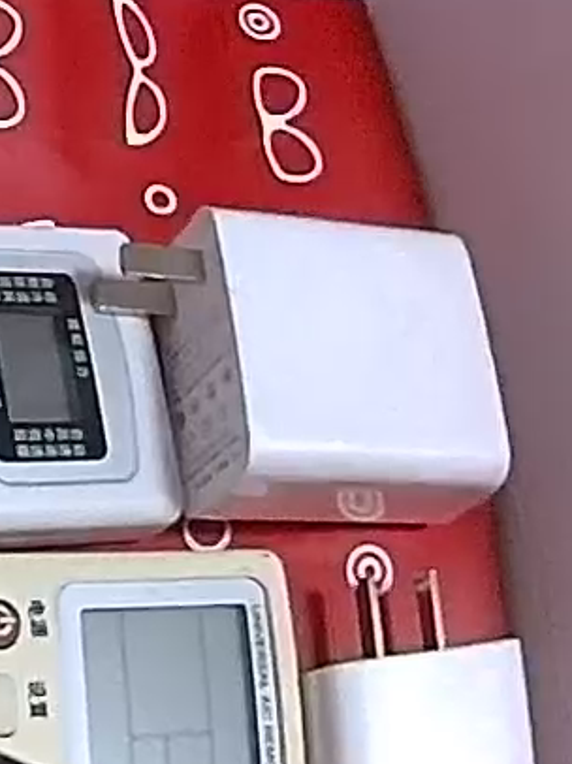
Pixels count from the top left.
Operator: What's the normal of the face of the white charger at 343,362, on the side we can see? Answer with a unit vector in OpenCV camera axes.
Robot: [0.47, -0.38, -0.80]
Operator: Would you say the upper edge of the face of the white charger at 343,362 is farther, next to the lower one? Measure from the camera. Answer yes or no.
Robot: yes
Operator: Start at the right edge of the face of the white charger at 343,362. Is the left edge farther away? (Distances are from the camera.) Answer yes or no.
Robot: no
